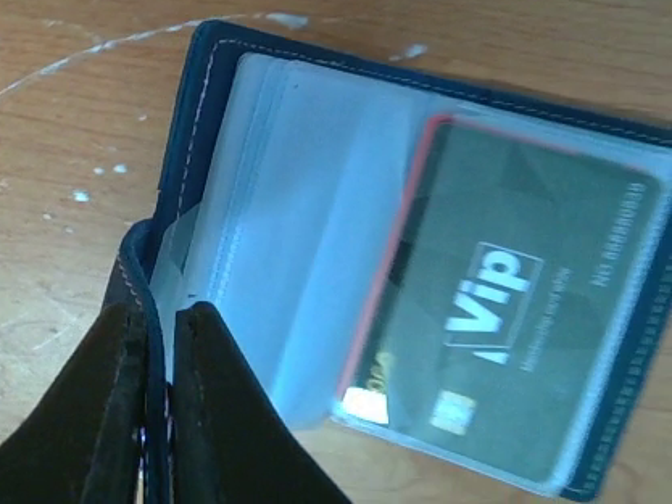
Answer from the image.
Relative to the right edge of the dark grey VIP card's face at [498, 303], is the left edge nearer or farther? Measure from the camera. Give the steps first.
Normal (right, down, forward): x=0.09, y=0.32, z=-0.94
Result: nearer
